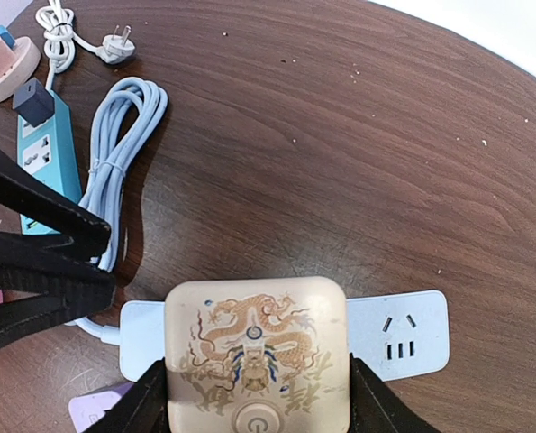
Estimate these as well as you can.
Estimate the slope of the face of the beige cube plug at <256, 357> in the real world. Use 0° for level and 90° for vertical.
3 deg
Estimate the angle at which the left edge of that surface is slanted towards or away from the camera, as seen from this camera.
Away from the camera by 2 deg
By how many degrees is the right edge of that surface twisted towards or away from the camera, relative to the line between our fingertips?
Towards the camera by 2 deg
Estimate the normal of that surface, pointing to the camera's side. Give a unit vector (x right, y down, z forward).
(0.00, -0.28, -0.96)
